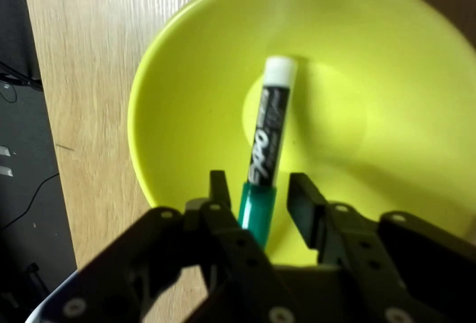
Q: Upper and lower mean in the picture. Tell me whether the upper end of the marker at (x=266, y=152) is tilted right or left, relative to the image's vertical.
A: Right
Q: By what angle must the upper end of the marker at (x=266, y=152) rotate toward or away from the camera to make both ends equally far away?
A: Turn it 3 deg toward the camera
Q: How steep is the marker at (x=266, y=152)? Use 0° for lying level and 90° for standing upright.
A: 27 deg
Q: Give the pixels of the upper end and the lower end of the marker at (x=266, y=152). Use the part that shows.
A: (x=282, y=56) and (x=251, y=245)
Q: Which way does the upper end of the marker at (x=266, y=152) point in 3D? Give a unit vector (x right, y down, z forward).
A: x=0.16, y=-0.99, z=0.00
